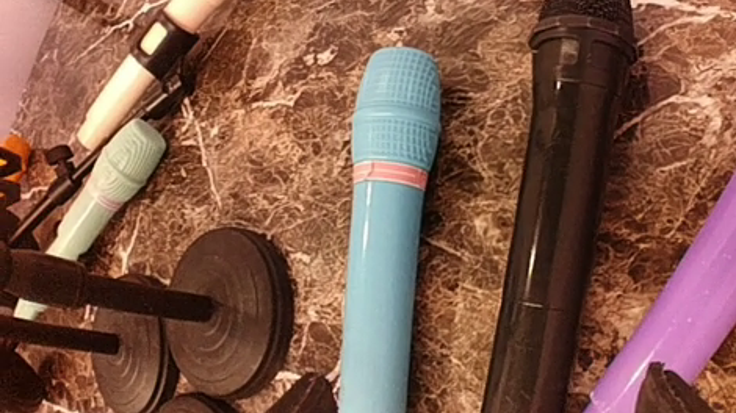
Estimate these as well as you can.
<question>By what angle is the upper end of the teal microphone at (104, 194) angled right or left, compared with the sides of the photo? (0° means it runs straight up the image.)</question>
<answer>36° right.</answer>
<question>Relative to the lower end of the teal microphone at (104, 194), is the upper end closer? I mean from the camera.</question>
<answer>Yes.</answer>
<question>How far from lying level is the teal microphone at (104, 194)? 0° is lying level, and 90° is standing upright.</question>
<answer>5°.</answer>
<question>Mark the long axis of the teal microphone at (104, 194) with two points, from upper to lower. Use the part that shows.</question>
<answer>(154, 128) and (57, 262)</answer>
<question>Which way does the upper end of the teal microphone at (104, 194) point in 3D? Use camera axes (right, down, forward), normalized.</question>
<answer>(0.68, -0.71, -0.17)</answer>
